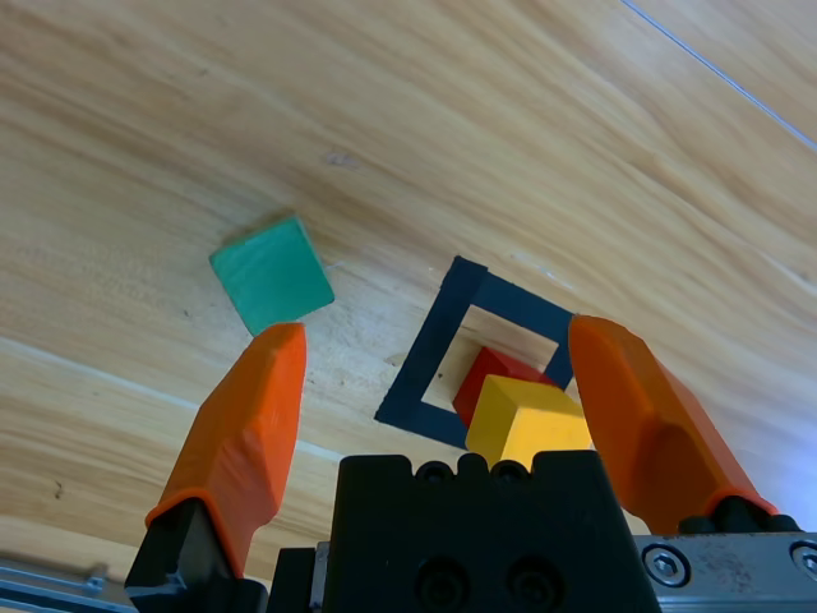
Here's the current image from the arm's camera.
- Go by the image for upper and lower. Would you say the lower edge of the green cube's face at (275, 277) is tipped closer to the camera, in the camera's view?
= No.
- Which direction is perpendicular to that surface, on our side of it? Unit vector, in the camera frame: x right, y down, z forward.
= x=0.20, y=0.23, z=-0.95
